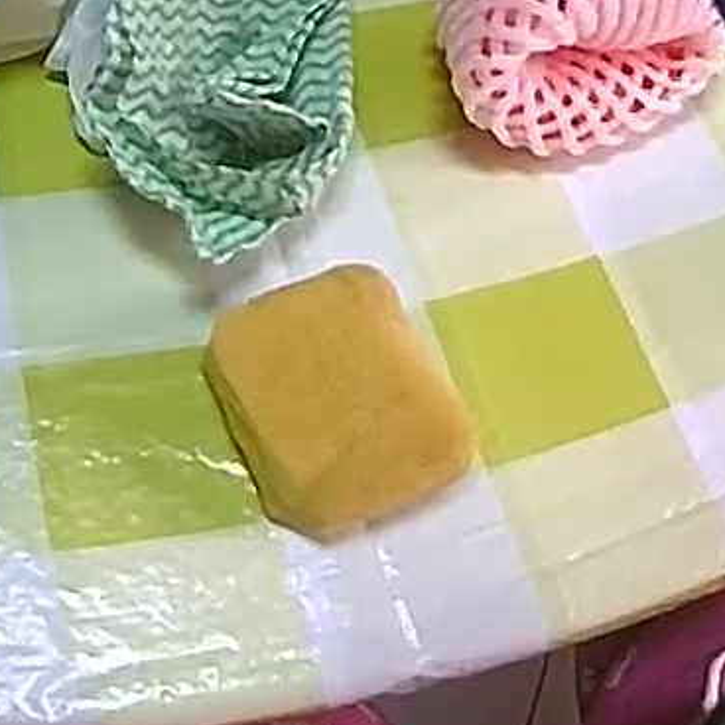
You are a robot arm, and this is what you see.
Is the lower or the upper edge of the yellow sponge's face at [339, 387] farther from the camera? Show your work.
Normal (right, down, forward): x=0.10, y=-0.33, z=-0.94
Result: Upper.
